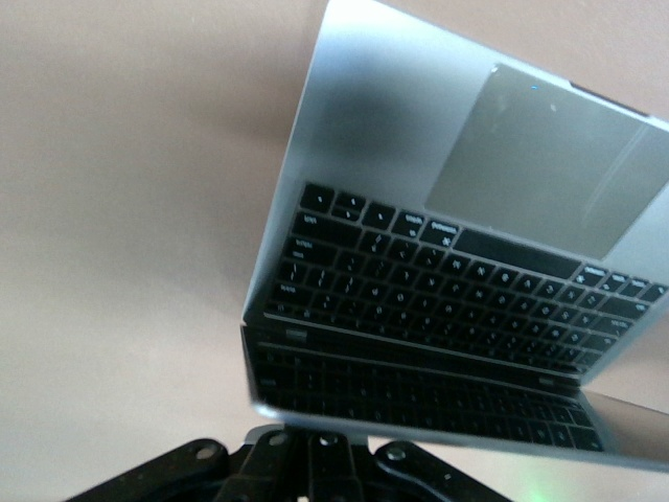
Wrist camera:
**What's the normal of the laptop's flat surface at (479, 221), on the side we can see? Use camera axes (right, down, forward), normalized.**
[0.05, 0.56, -0.82]

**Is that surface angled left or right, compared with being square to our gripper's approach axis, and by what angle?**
3 degrees right

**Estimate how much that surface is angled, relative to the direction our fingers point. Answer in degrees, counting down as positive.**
30

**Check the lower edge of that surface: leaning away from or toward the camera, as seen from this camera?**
away from the camera

